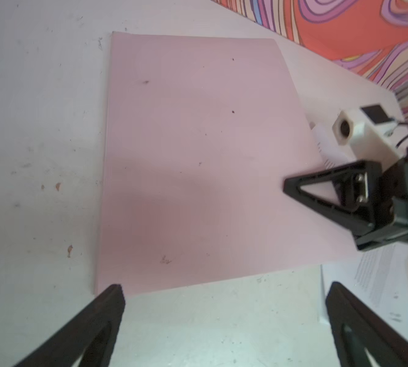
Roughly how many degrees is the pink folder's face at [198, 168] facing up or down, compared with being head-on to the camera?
Up by 26 degrees.

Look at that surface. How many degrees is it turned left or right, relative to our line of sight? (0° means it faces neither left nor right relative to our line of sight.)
Left by 2 degrees.

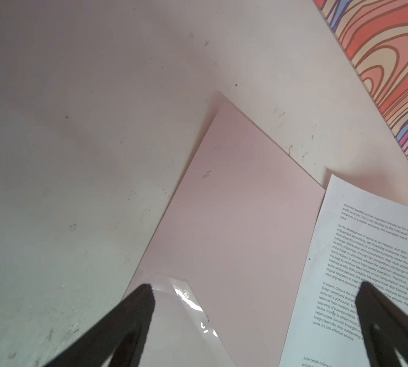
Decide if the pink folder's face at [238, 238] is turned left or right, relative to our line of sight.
Right.

